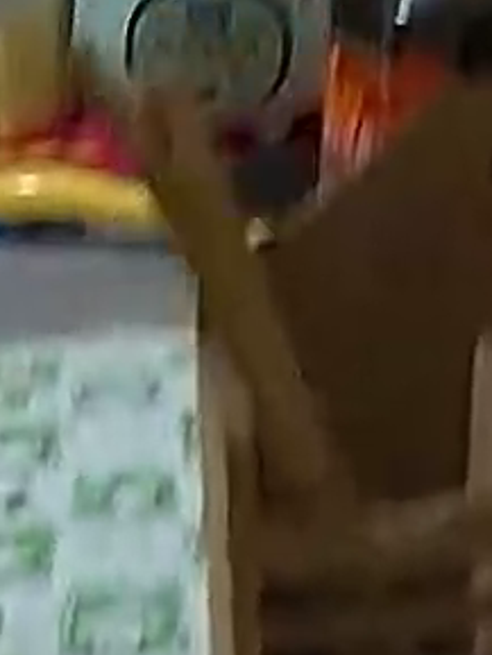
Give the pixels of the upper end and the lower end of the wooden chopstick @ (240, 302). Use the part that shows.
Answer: (149, 94) and (332, 512)
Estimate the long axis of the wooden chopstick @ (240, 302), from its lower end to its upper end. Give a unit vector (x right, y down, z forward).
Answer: [-0.34, -0.77, -0.55]
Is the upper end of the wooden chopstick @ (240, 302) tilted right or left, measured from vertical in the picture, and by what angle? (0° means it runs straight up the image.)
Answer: 24 deg left
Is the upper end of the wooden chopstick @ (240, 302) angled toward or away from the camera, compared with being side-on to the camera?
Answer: toward the camera
